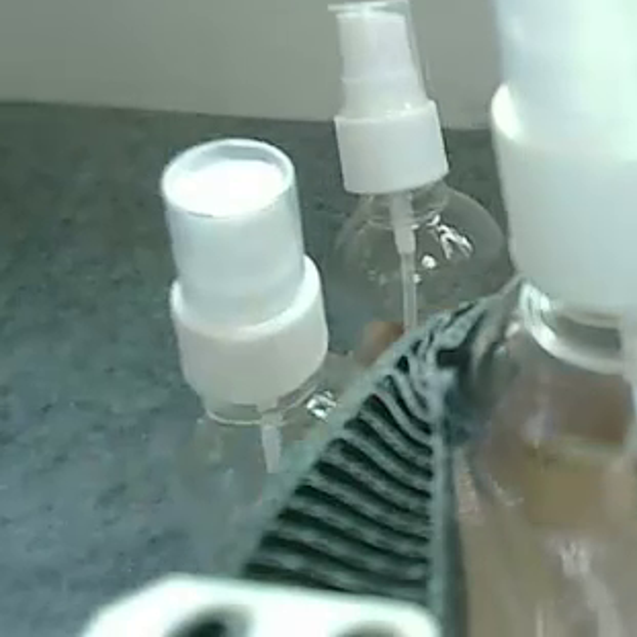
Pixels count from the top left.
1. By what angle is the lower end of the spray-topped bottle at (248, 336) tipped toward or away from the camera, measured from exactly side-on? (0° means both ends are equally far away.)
Away by 45 degrees.
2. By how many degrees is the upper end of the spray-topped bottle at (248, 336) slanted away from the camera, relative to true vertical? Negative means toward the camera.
-6
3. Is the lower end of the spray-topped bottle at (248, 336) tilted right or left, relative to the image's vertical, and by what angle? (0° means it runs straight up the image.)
Right by 5 degrees.
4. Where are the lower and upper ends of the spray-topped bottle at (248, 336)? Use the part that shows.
(267, 544) and (230, 139)
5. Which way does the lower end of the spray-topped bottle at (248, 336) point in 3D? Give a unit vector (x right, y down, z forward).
[0.05, 0.74, 0.67]
